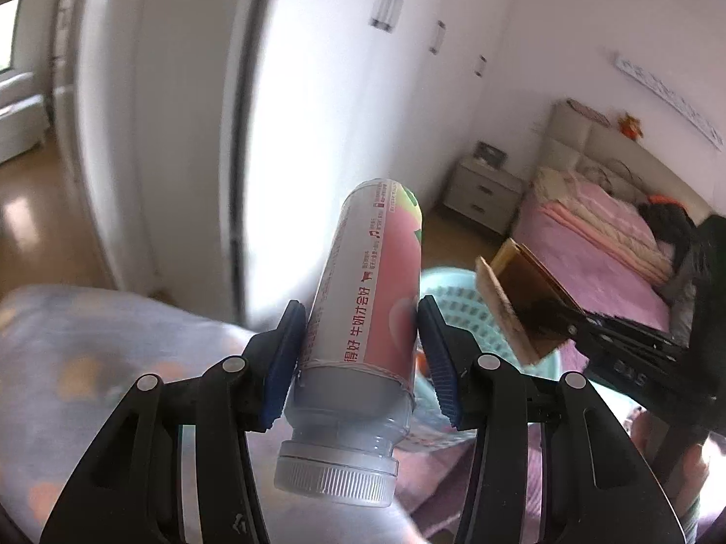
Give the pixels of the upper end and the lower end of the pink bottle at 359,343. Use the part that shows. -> 383,178 and 333,504
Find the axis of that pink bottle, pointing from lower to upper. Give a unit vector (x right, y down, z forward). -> [0.13, -0.78, 0.61]
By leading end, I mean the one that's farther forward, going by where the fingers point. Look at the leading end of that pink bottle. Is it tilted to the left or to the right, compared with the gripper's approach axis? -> to the right
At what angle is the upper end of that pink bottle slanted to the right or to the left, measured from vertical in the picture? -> to the right by 9 degrees
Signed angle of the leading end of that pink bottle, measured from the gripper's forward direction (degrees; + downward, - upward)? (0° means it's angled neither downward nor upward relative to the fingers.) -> -29
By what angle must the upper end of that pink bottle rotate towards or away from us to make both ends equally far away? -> turn it towards us by 34 degrees
